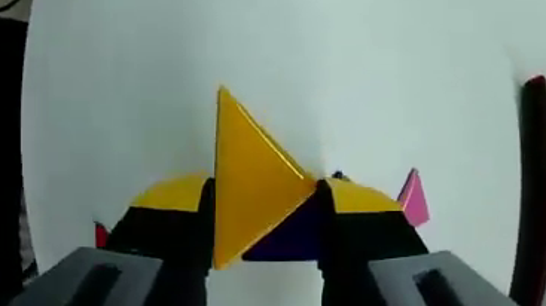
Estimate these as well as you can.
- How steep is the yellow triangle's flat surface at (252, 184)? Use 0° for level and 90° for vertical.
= 0 deg.
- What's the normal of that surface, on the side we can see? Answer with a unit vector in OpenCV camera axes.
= [0.04, 0.05, -1.00]
